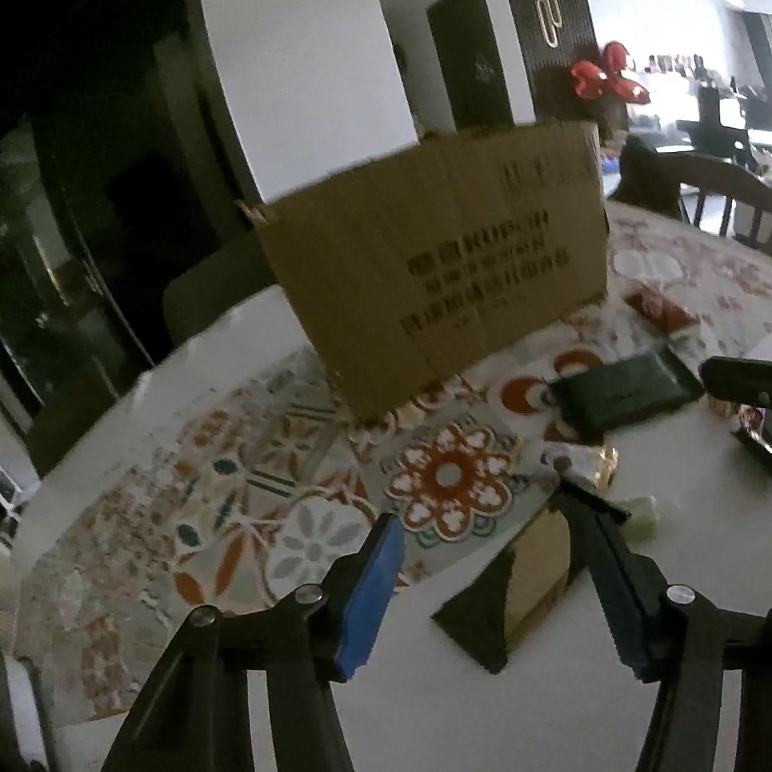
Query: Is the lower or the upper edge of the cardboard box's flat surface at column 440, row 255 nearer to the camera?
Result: The upper edge
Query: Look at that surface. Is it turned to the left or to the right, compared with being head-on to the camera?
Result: To the right
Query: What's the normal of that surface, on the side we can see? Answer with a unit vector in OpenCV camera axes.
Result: x=0.34, y=0.50, z=-0.80
